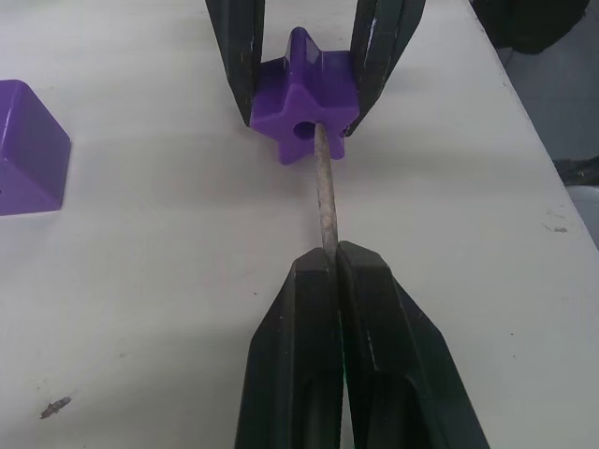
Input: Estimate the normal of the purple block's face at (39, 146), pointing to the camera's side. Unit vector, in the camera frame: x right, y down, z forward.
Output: [0.99, -0.10, 0.10]
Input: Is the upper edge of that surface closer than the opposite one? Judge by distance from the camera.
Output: No.
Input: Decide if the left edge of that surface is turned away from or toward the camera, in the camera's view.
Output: Toward.
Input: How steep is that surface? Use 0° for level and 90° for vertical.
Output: 89 deg.
